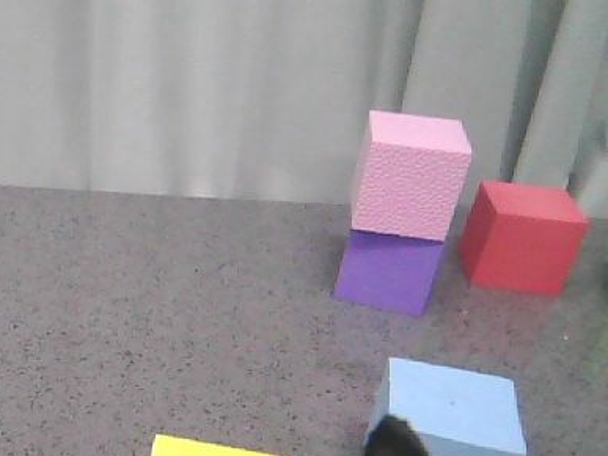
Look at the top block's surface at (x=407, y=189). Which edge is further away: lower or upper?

Lower.

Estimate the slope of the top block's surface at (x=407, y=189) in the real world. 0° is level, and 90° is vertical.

90°.

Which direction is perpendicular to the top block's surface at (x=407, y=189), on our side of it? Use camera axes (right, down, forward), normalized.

[-0.07, 0.42, -0.90]

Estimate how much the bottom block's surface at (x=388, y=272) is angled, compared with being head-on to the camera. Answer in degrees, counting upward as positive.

-29

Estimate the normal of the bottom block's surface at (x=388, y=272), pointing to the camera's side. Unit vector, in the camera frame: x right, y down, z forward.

[-0.17, 0.43, -0.89]

